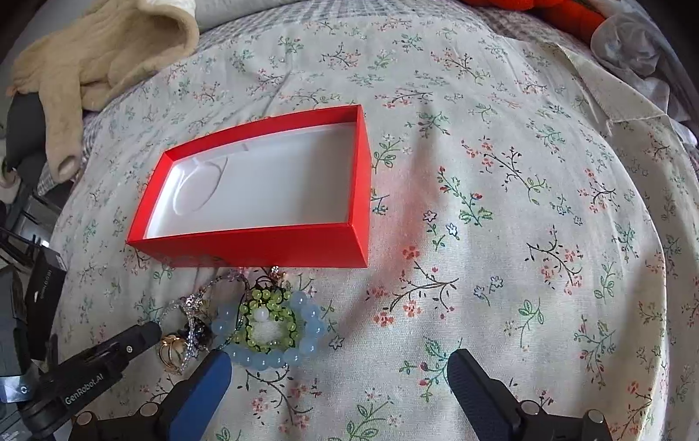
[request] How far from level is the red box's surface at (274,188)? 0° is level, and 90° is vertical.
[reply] 6 deg
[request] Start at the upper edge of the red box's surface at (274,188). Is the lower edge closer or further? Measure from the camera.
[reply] closer
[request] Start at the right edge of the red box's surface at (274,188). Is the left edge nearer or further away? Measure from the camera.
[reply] further away
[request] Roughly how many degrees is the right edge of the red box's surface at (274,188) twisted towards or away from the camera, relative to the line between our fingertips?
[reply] 16 deg towards
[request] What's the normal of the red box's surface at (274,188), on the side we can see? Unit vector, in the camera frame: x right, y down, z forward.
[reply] x=-0.25, y=-0.46, z=-0.85
